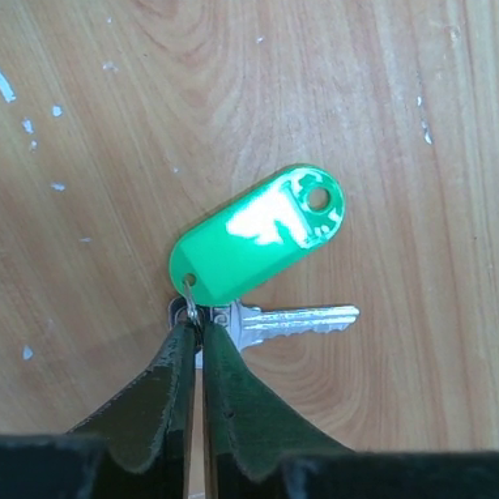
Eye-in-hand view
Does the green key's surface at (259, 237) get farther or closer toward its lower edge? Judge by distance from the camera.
Farther.
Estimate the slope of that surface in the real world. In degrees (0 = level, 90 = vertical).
5°.
